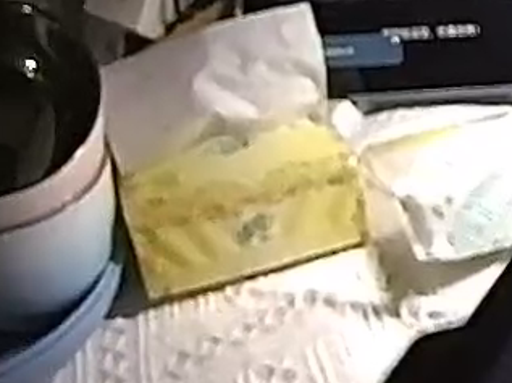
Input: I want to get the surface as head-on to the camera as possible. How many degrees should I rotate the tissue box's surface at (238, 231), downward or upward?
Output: turn it upward by 28 deg
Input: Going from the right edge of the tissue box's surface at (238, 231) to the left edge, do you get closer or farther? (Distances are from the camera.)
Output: closer
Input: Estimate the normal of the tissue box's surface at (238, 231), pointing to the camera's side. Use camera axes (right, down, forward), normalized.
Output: (0.24, 0.43, -0.87)
